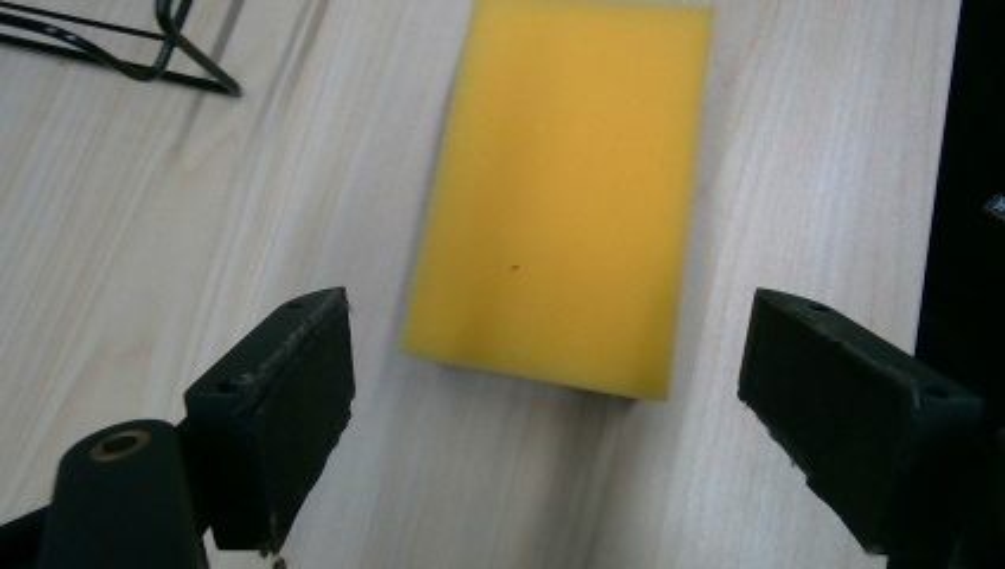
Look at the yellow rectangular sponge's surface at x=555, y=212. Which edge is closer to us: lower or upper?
Lower.
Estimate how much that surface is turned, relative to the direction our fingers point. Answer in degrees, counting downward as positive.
-29
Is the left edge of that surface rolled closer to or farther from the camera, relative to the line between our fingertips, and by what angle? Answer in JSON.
{"direction": "farther", "degrees": 5}
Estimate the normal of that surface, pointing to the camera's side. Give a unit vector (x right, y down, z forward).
[-0.09, -0.19, -0.98]
